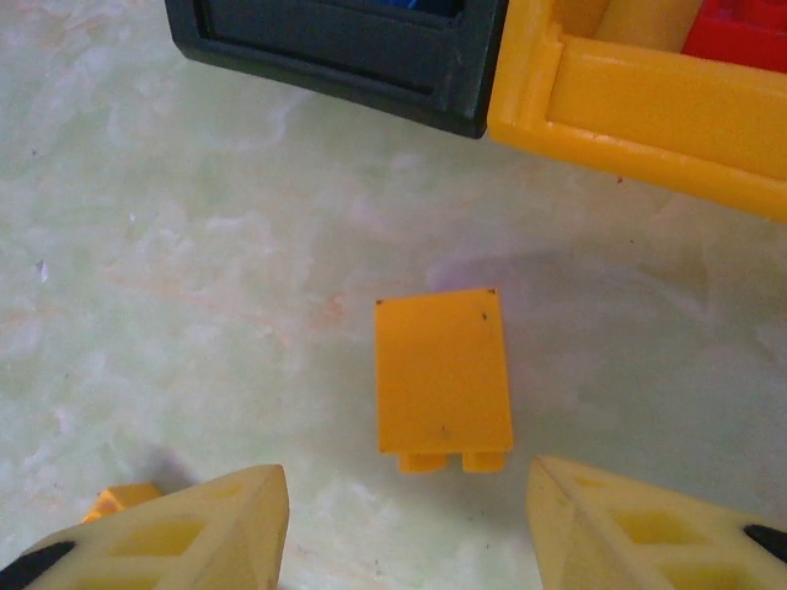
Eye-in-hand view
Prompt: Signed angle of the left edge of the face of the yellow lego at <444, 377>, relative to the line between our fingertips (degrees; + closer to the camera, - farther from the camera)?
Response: -14

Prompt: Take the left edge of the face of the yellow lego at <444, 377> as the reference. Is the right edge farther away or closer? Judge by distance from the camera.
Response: Closer.

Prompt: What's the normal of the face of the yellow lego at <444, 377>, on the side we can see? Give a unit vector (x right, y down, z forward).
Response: (-0.28, -0.26, -0.92)

